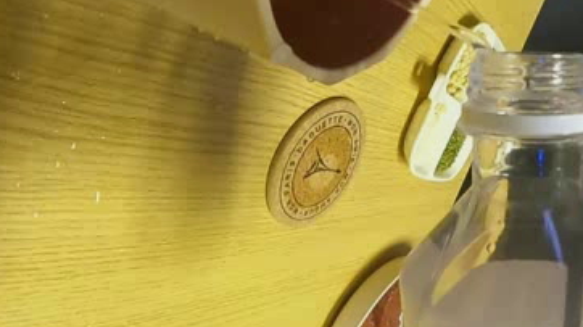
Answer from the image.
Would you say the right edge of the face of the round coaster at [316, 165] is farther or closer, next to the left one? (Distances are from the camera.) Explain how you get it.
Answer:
Normal (right, down, forward): x=0.74, y=0.31, z=-0.60
Result: Farther.
